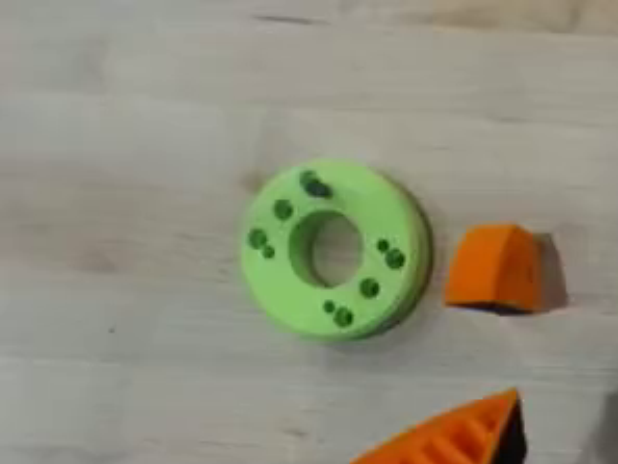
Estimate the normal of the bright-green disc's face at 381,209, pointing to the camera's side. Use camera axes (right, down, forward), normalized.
(-0.46, -0.14, -0.88)

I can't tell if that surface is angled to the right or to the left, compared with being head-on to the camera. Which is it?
left

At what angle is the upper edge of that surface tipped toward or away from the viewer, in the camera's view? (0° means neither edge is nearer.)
away by 11 degrees

